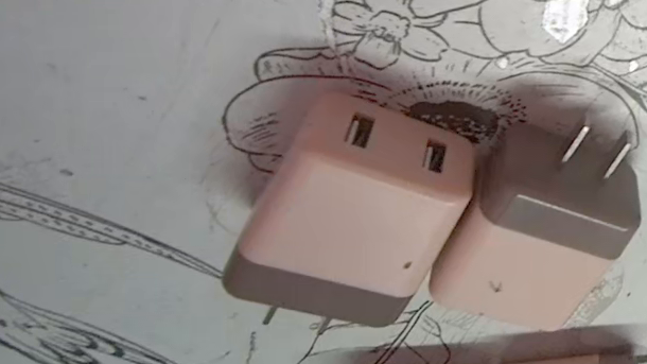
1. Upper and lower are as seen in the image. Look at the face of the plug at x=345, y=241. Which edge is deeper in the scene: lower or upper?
lower
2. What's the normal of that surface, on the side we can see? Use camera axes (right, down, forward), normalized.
[-0.18, 0.59, -0.79]
